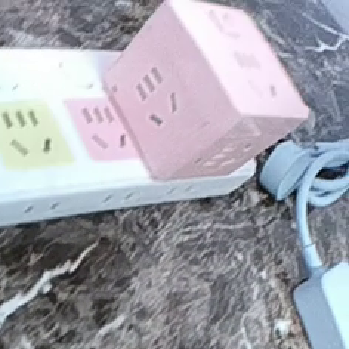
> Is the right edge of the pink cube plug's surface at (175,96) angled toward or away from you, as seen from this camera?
toward
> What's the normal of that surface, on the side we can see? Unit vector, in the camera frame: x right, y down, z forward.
(-0.68, 0.09, -0.73)
